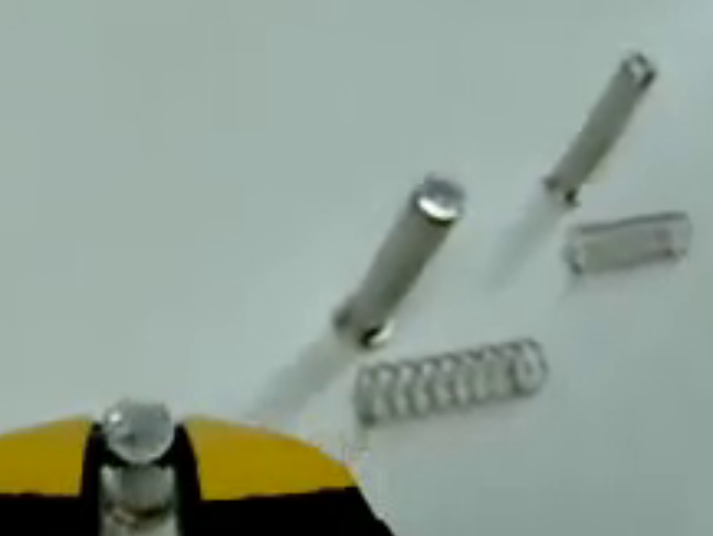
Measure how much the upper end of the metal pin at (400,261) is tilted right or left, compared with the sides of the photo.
Right by 32 degrees.

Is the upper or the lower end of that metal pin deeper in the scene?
Lower.

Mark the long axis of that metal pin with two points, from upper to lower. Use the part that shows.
(449,180) and (348,340)

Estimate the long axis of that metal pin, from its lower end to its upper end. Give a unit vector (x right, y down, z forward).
x=0.28, y=-0.51, z=-0.81

